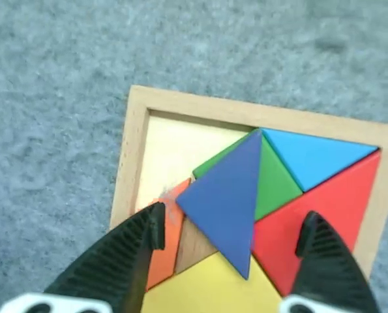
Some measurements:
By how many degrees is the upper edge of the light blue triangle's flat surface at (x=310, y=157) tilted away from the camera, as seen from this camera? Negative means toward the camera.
-3
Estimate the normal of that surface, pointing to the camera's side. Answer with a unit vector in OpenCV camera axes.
[-0.11, 0.05, -0.99]
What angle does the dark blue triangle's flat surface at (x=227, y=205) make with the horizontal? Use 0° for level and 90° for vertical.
1 degree.
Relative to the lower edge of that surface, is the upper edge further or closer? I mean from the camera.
Closer.
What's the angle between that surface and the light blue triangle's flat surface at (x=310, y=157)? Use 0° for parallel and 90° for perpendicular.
2 degrees.
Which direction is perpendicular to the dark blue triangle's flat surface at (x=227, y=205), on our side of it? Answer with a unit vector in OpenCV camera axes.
[-0.13, 0.08, -0.99]
